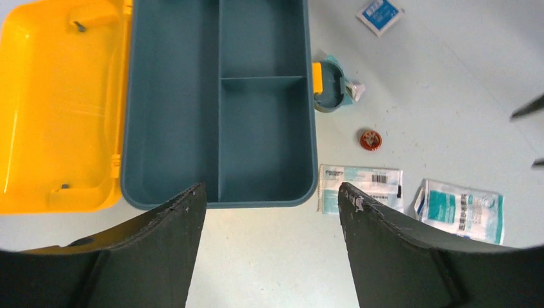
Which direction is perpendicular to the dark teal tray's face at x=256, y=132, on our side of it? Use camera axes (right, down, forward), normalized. [0.01, -0.17, -0.99]
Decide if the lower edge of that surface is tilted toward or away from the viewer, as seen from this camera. toward
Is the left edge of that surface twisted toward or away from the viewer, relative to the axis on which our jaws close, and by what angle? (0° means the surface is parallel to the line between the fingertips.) toward by 1°
